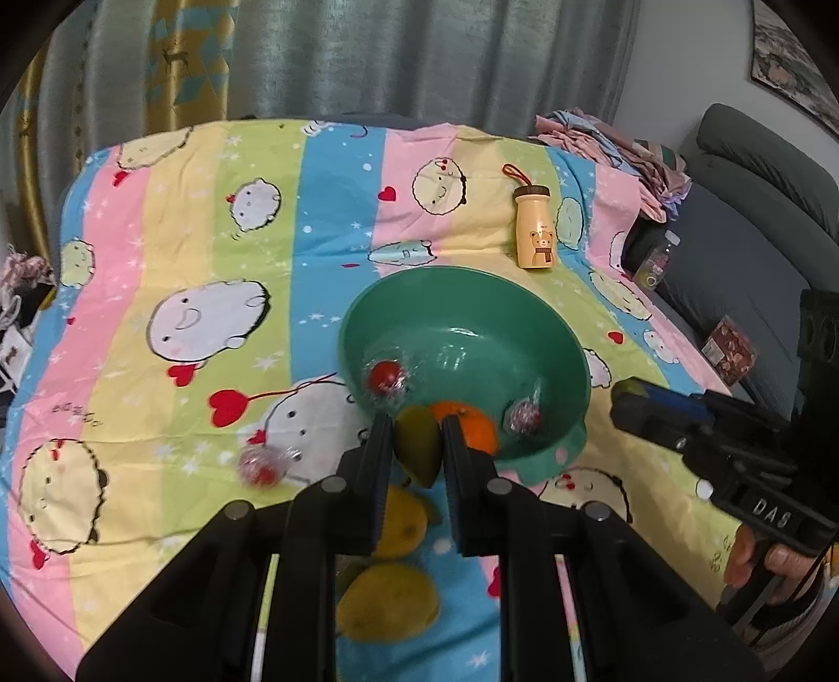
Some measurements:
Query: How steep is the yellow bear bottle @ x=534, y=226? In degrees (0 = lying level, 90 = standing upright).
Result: 52°.
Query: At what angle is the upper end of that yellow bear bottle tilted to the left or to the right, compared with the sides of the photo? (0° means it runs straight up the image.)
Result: To the left by 4°.
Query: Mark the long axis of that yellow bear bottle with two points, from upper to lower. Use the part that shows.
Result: x=530, y=183 and x=536, y=269
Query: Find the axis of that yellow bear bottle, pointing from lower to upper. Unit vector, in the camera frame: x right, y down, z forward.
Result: x=-0.03, y=-0.99, z=-0.13
